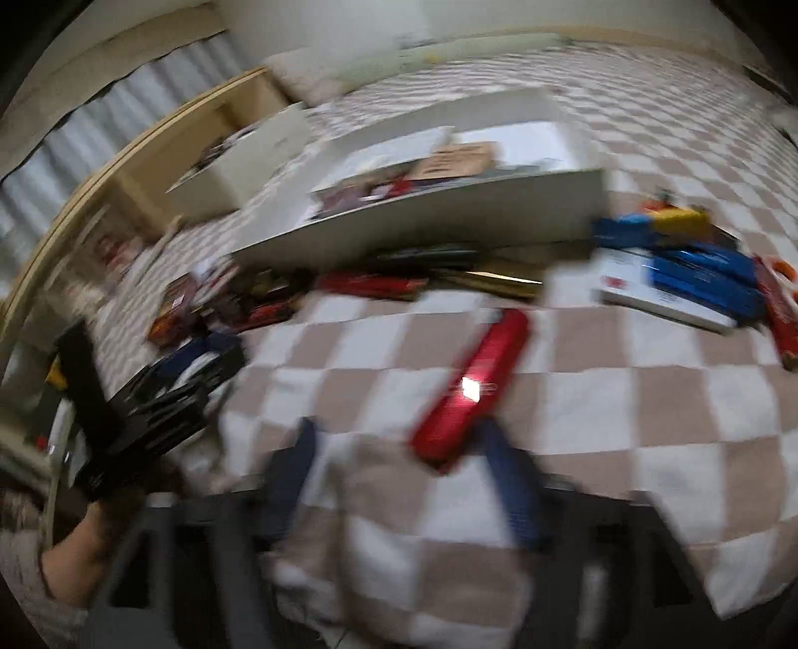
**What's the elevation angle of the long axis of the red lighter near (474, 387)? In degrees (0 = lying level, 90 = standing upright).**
2°.

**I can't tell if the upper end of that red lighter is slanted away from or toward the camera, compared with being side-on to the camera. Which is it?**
Away.

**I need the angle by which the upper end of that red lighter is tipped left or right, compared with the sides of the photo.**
33° right.

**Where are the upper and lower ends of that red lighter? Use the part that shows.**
(521, 311) and (423, 461)

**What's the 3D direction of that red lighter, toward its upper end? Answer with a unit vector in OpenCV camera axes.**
(0.60, -0.70, 0.39)

